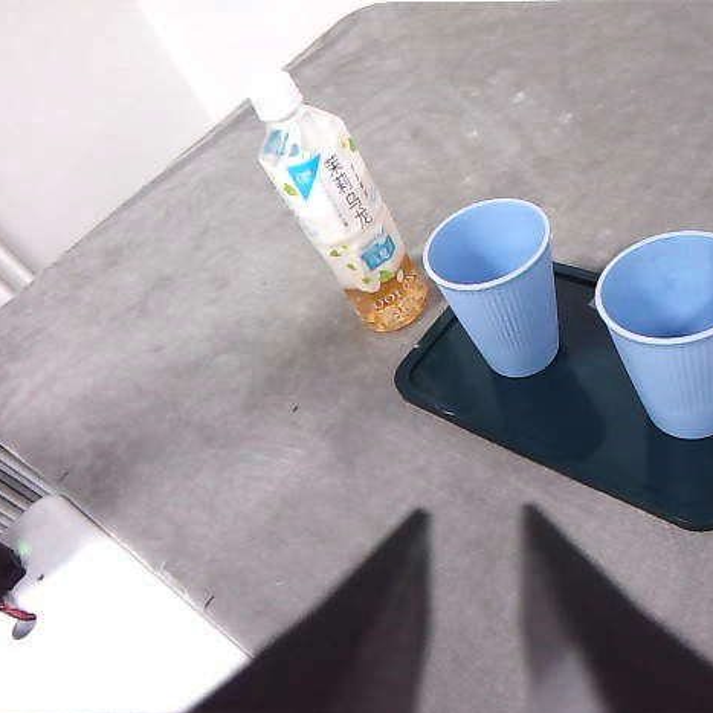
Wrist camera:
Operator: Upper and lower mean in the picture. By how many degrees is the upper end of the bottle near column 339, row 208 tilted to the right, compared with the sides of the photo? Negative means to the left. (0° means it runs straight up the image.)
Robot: -29
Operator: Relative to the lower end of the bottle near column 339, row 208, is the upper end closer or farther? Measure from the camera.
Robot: closer
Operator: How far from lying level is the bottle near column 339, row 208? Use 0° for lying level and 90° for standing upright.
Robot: 87°
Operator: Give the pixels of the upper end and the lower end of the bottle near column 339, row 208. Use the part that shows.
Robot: column 266, row 75 and column 404, row 326
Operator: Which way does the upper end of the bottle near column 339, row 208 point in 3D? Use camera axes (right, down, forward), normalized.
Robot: [-0.39, -0.59, -0.71]
